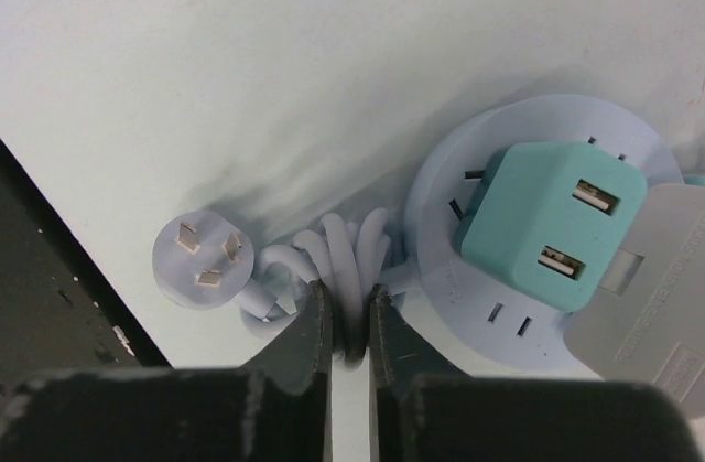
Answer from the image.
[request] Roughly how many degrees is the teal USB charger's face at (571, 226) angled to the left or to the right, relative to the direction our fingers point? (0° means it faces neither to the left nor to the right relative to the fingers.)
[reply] To the right by 3 degrees.
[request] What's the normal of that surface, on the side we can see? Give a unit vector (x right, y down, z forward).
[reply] [0.02, 0.15, -0.99]
